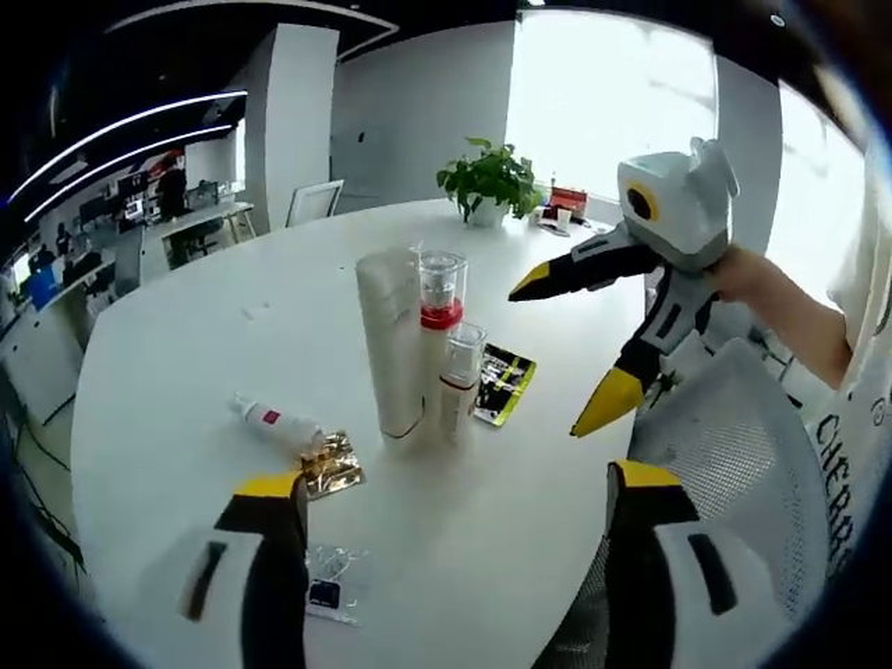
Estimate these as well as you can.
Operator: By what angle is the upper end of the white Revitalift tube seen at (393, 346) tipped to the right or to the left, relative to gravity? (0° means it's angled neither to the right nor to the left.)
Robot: 3 degrees left
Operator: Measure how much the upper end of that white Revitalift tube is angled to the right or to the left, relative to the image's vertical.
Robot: 6 degrees left
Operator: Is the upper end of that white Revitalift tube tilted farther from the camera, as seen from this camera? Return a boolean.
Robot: False
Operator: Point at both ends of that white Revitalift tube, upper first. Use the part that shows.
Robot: (385, 249) and (407, 442)
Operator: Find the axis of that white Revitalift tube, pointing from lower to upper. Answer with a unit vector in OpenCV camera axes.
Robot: (0.01, -0.83, -0.55)
